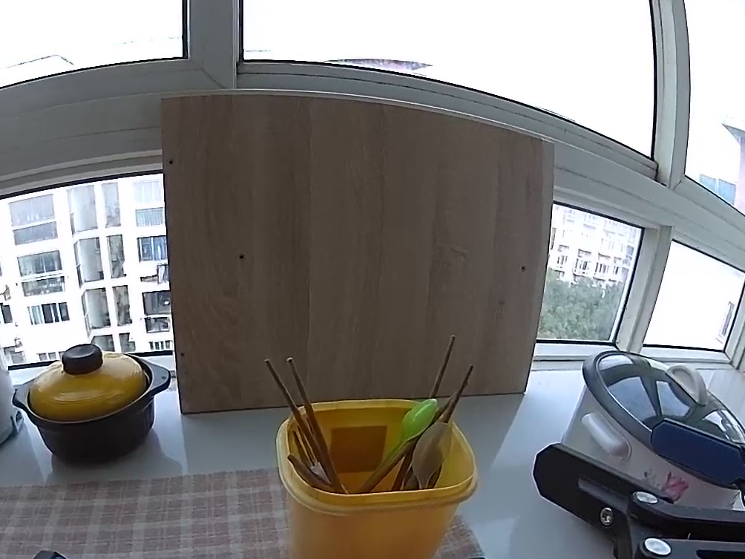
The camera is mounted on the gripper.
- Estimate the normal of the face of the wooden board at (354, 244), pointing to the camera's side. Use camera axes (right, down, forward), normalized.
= [0.35, 0.19, -0.92]
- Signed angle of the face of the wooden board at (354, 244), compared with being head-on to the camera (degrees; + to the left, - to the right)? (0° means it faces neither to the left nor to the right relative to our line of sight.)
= -18
